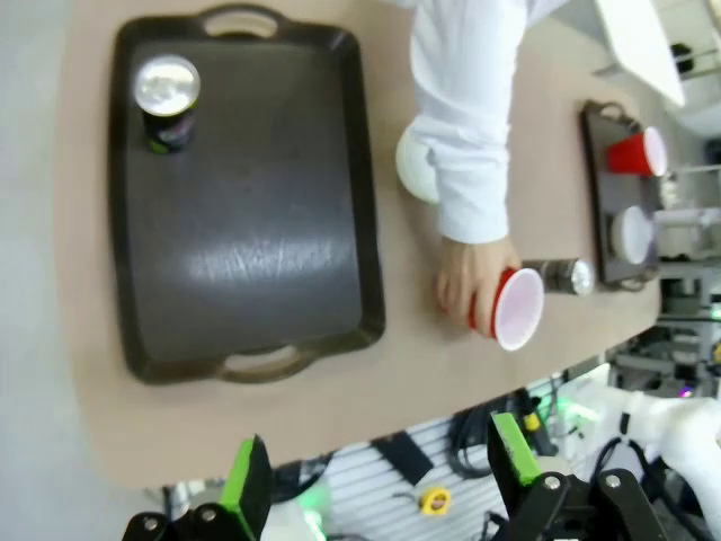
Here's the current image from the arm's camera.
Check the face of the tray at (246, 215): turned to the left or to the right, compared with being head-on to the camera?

to the right

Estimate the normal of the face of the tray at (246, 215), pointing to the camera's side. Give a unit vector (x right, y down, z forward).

(0.45, 0.02, -0.89)

